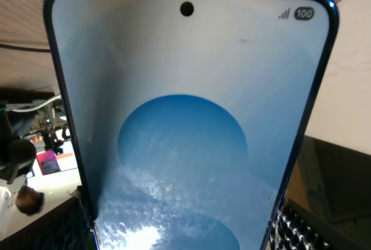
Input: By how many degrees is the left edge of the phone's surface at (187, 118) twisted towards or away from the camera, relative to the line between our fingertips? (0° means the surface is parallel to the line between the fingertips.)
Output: 5 deg away from the camera
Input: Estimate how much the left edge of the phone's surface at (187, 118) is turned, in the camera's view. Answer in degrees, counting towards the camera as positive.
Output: -4
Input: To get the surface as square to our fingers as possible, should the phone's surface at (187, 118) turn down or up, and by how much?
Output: turn it 1 deg up
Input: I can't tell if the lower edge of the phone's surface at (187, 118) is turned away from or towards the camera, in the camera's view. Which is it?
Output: away from the camera
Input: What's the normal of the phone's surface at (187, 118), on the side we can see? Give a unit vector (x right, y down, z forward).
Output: (-0.08, 0.45, -0.89)
